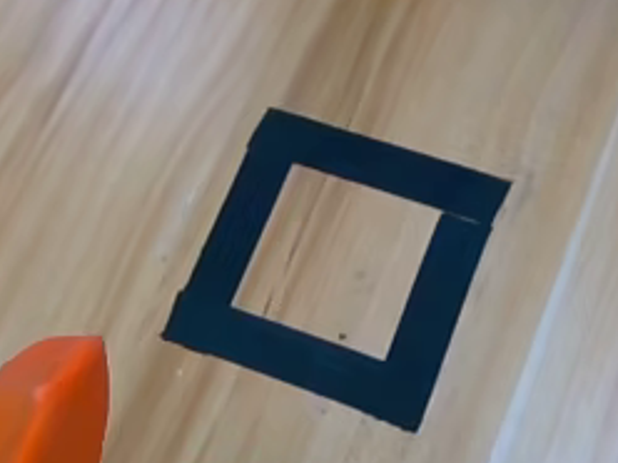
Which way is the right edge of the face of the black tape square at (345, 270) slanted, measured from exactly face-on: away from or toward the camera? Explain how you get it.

Normal (right, down, forward): x=-0.19, y=-0.38, z=-0.91
Result: toward the camera

